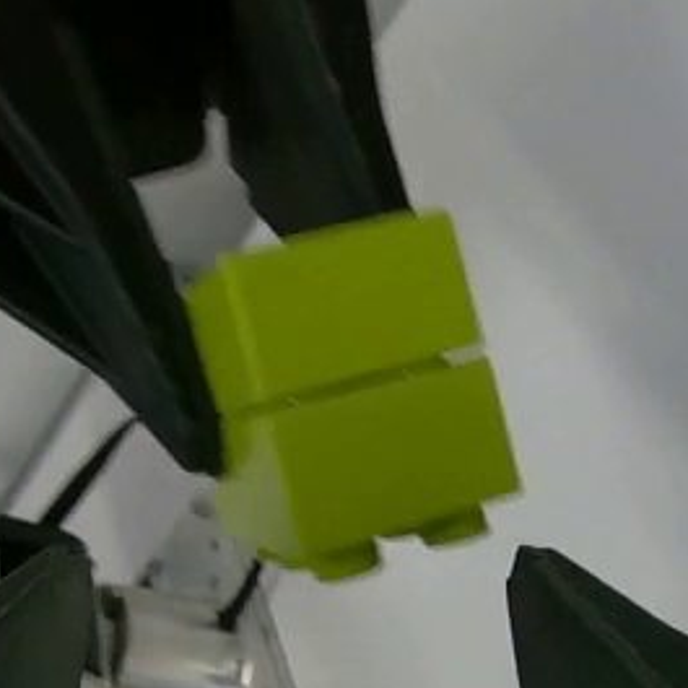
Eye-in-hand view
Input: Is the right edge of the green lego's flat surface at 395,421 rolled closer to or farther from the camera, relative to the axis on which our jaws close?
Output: farther from the camera
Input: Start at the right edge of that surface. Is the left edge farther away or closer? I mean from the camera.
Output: closer
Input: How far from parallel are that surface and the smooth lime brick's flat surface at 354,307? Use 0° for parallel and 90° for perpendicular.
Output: 2 degrees
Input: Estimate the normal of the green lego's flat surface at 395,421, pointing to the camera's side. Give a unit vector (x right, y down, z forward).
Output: (0.25, -0.08, -0.96)
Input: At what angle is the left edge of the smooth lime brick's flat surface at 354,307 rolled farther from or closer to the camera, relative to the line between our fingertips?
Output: closer to the camera by 14 degrees
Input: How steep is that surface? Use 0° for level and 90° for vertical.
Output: 68 degrees
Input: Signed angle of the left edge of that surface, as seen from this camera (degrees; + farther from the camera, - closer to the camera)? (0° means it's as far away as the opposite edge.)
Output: -17
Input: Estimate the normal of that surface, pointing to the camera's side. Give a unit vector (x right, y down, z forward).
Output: (0.28, -0.09, -0.96)
